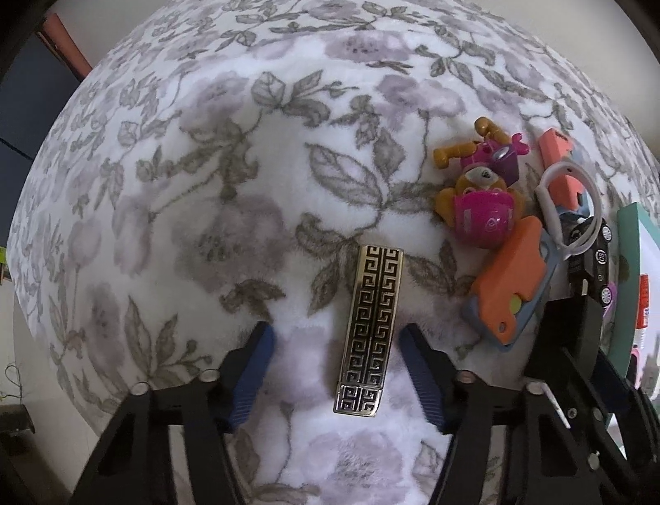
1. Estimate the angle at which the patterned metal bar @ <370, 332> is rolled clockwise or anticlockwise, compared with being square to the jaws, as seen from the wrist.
8° clockwise.
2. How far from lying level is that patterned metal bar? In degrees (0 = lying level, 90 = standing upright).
1°.
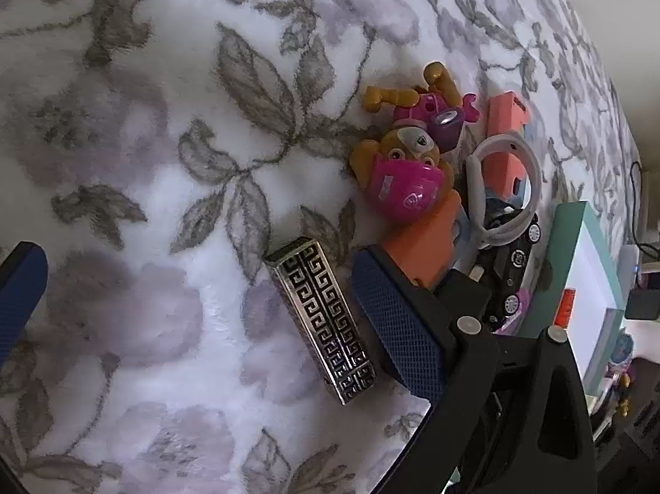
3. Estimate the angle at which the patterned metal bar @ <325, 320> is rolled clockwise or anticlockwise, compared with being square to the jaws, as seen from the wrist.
28° anticlockwise.
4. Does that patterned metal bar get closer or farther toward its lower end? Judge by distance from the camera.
Farther.
